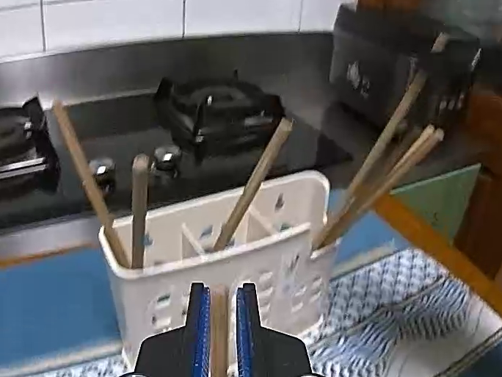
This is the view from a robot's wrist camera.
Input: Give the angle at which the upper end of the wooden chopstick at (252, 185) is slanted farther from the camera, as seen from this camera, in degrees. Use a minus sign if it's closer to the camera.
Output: -24
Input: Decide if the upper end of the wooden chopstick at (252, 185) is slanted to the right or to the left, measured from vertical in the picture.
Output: Right
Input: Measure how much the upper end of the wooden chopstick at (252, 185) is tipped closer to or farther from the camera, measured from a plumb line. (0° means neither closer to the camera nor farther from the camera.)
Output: 4° farther
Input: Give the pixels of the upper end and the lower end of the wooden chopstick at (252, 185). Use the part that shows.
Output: (289, 118) and (216, 252)
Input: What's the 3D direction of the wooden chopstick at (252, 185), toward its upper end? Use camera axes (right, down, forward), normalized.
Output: x=0.44, y=-0.80, z=-0.40
